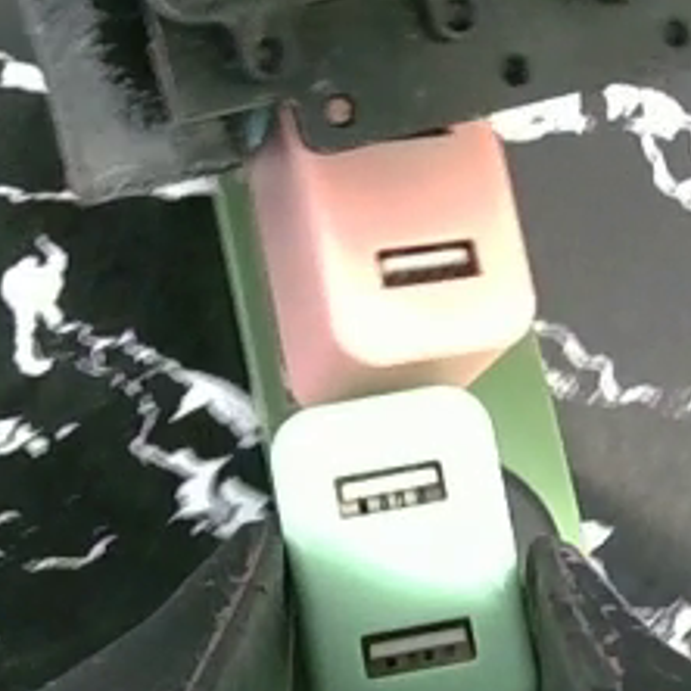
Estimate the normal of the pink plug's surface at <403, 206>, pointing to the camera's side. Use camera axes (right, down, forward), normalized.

[0.17, -0.17, -0.97]

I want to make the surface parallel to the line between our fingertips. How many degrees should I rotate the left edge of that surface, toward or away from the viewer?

turn it away from the viewer by 14°

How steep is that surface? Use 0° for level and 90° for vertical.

2°

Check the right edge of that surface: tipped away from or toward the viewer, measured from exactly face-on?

away

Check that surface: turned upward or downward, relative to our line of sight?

up

